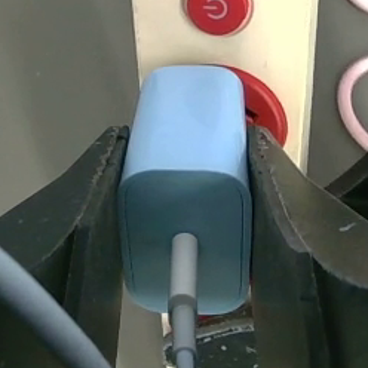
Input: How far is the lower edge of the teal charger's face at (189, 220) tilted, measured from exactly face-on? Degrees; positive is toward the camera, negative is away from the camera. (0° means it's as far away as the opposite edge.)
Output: -36
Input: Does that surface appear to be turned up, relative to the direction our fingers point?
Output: Yes
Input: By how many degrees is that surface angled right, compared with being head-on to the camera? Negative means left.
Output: -2
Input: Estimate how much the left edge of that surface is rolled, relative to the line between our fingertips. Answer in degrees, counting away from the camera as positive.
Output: 1
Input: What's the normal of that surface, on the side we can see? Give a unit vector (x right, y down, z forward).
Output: (-0.03, 0.54, -0.84)
